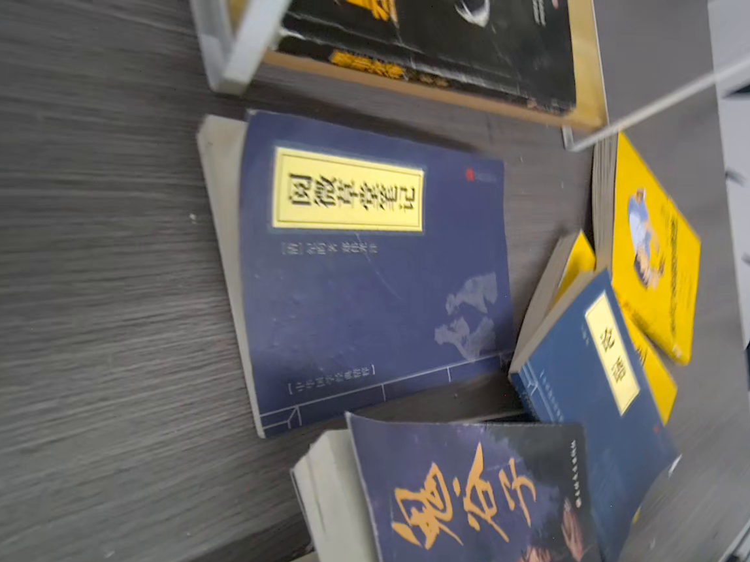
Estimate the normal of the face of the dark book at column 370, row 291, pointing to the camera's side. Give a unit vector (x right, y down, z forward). x=0.59, y=-0.02, z=-0.81
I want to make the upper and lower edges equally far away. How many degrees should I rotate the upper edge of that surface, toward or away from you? 0 degrees.
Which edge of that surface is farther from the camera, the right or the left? Right.
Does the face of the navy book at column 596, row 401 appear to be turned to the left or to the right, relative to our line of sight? Right.
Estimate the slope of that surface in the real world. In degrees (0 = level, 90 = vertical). 1 degree.
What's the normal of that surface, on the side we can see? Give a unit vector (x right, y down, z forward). x=0.53, y=-0.18, z=-0.83
